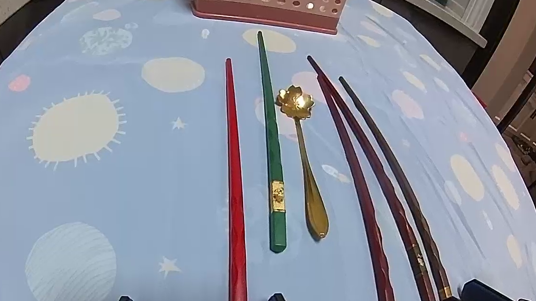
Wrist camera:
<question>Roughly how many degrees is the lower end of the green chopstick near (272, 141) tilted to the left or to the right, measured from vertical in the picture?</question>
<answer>5 degrees right.</answer>
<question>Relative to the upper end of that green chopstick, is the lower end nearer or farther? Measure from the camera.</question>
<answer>Nearer.</answer>
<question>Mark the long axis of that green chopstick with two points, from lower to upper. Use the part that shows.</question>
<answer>(278, 252) and (259, 31)</answer>
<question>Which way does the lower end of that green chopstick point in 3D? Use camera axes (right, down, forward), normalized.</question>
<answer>(0.04, 0.72, -0.69)</answer>
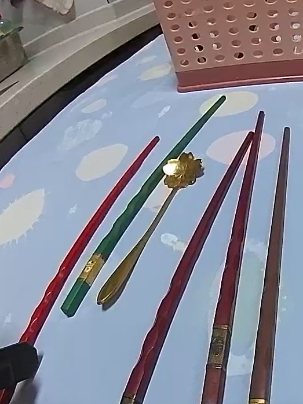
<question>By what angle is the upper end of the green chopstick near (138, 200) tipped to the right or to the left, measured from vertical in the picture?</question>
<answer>36 degrees right.</answer>
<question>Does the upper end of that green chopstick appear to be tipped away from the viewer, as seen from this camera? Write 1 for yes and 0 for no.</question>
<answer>1</answer>
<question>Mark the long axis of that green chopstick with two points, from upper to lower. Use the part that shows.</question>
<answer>(225, 96) and (65, 314)</answer>
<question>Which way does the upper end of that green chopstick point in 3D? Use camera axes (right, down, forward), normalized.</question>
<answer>(0.45, -0.65, 0.61)</answer>
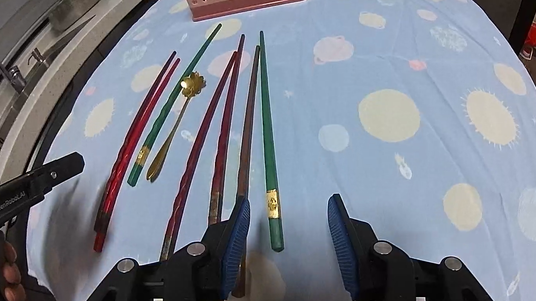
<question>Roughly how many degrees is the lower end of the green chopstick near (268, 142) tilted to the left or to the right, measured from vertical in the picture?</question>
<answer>4 degrees right.</answer>
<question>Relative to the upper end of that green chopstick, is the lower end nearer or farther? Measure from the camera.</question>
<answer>Nearer.</answer>
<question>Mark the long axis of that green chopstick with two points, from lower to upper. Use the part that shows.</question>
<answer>(278, 252) and (261, 31)</answer>
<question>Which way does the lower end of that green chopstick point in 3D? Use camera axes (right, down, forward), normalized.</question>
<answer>(0.06, 0.85, -0.52)</answer>
